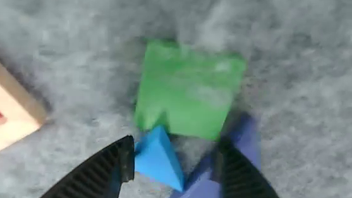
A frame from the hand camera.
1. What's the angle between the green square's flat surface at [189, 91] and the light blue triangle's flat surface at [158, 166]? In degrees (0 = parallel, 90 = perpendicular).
13 degrees
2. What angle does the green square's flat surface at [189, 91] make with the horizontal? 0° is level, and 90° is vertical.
3 degrees
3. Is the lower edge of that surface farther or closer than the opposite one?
farther
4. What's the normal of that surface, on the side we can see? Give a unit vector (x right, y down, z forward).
[0.07, 0.50, -0.86]
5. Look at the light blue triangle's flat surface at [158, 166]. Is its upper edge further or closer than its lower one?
closer
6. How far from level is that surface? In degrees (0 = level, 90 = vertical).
10 degrees
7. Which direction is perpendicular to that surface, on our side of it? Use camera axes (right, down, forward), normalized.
[-0.04, 0.66, -0.75]
